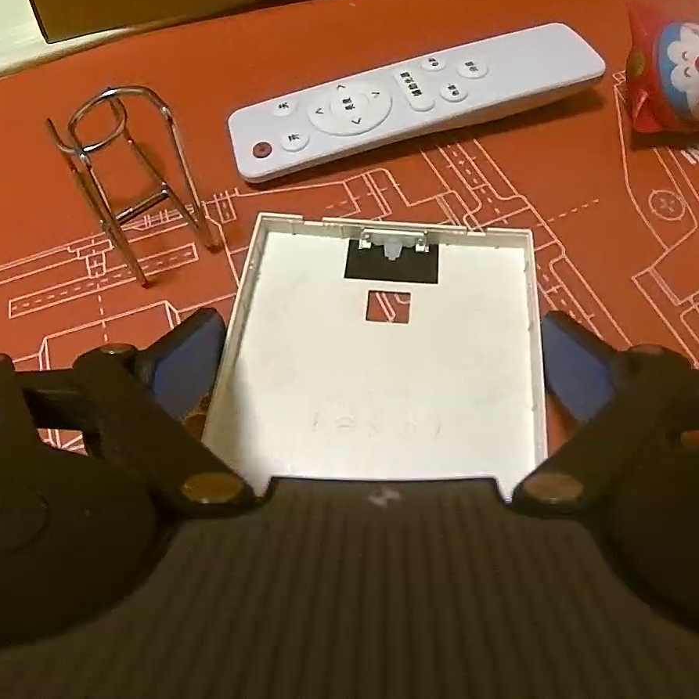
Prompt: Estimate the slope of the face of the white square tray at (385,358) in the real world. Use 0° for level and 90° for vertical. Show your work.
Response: Normal (right, down, forward): (-0.05, -0.44, -0.90)
Up: (-0.04, -0.43, -0.90)
Result: 0 degrees.

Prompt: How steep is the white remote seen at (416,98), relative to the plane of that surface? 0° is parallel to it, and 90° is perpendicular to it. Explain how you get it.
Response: Ends: left (233,154); right (600,48)
Axis, right to left (right, down, forward): (-0.95, 0.32, -0.01)
Other normal: (-0.05, -0.44, -0.90)
Result: 5 degrees.

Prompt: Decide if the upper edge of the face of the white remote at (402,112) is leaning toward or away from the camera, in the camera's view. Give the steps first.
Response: Normal (right, down, forward): (-0.12, -0.36, -0.93)
Result: Away.

